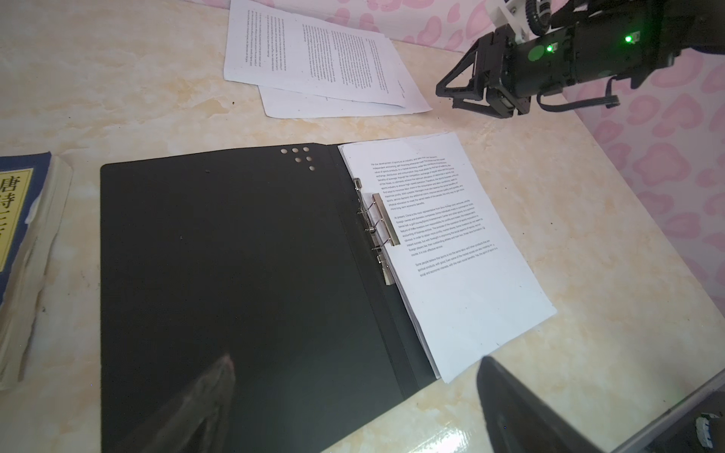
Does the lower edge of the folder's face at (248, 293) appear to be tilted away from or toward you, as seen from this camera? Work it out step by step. Normal (right, down, forward): x=0.30, y=-0.44, z=-0.85
Result: Toward.
